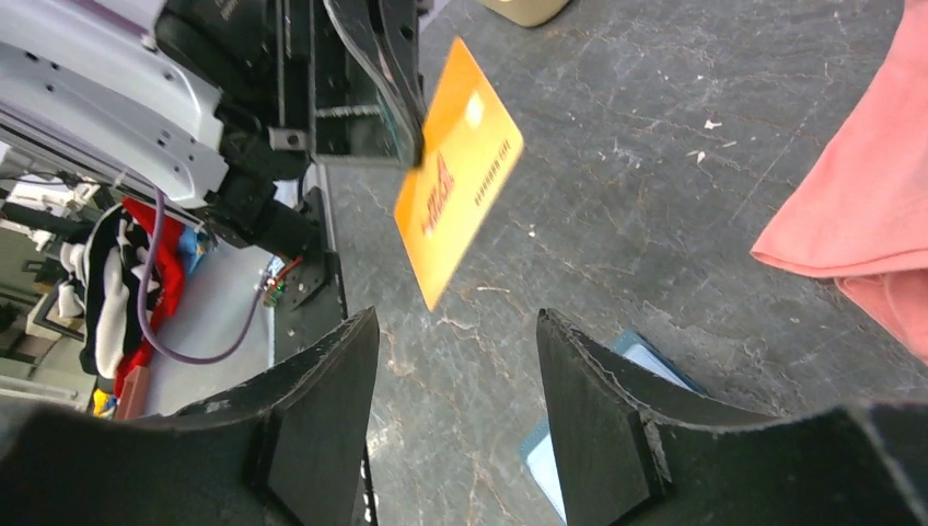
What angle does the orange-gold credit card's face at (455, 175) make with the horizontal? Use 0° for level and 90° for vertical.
31 degrees.
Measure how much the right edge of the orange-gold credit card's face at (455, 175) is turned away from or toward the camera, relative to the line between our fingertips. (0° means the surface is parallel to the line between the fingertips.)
59 degrees toward the camera.
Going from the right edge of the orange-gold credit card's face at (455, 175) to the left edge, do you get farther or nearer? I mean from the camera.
Farther.
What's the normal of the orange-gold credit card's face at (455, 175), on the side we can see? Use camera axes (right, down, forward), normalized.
[-0.85, 0.03, -0.52]
